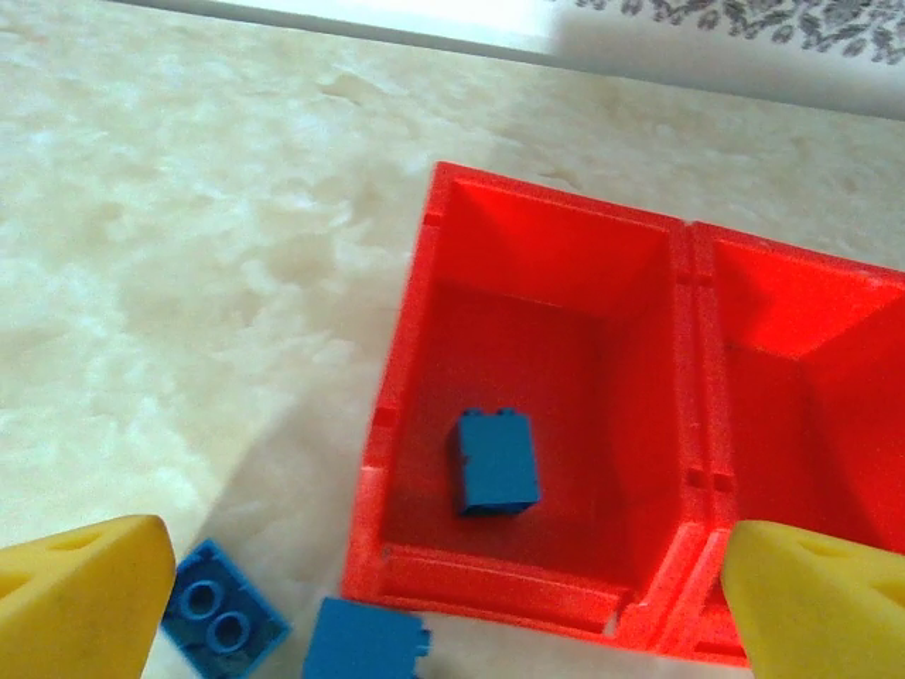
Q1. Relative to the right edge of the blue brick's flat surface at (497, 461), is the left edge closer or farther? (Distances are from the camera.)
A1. Closer.

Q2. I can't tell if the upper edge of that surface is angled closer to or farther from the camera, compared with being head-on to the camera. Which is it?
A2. Farther.

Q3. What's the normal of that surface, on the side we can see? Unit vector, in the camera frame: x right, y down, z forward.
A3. (0.15, -0.46, -0.88)

